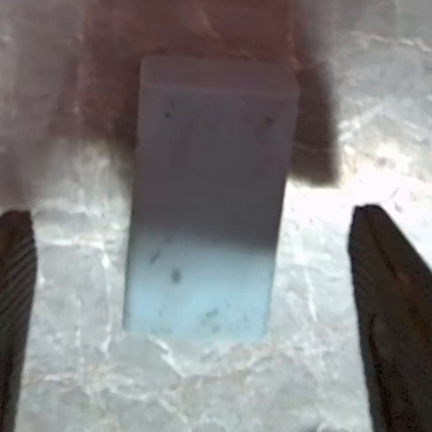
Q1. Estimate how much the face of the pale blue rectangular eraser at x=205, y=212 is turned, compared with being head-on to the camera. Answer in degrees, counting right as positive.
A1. 3

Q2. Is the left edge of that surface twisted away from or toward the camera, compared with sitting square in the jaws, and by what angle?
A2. toward by 1 deg

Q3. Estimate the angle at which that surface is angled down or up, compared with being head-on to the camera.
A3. down by 40 deg

